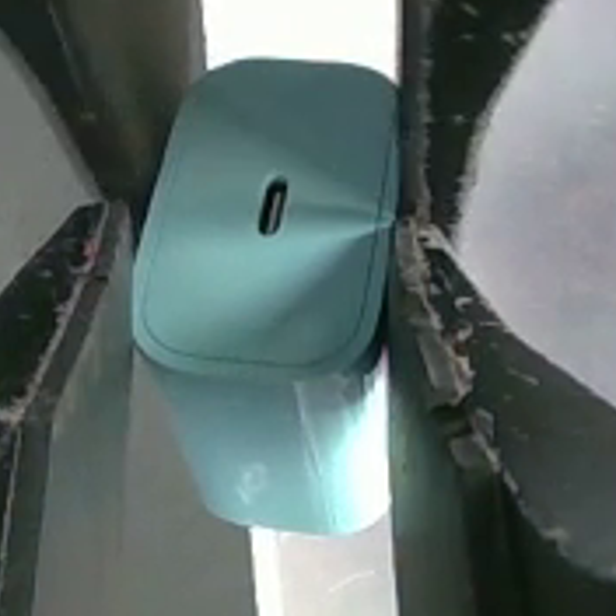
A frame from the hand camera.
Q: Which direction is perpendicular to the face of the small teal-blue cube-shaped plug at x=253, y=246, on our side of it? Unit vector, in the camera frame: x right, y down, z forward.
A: (-0.03, -0.49, -0.87)
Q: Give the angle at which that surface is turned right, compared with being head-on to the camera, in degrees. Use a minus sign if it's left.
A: -4
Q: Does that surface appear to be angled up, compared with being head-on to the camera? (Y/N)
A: Y
